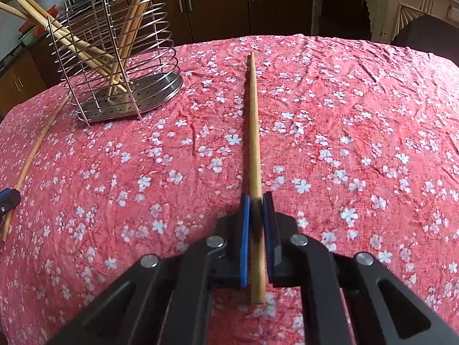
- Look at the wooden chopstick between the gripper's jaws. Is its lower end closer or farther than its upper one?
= Closer
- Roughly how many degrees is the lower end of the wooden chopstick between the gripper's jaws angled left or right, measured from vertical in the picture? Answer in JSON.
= {"direction": "right", "degrees": 1}
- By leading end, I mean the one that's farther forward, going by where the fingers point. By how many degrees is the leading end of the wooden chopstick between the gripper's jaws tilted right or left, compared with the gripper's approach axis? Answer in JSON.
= {"direction": "left", "degrees": 2}
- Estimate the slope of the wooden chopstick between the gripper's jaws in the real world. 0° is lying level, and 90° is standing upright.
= 0°
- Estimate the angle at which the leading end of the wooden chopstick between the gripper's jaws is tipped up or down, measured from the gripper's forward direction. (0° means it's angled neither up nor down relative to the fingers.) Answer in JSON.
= {"direction": "up", "degrees": 35}
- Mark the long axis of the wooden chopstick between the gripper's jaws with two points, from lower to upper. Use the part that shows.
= (258, 303) and (252, 52)
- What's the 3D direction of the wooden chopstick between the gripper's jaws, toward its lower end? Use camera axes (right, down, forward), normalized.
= (-0.05, 0.83, -0.55)
